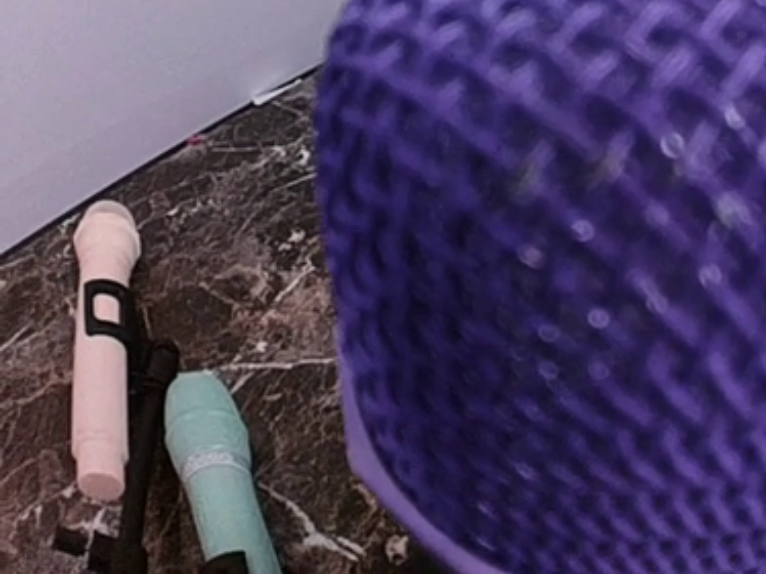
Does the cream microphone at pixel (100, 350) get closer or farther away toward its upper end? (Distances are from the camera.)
Farther away

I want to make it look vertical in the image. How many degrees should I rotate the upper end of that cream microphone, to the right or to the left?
Turn it left by 2 degrees

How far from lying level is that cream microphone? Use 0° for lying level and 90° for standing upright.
0 degrees

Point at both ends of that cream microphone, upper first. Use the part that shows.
(111, 201) and (103, 500)

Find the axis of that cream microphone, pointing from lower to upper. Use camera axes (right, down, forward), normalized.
x=-0.25, y=-0.65, z=0.71

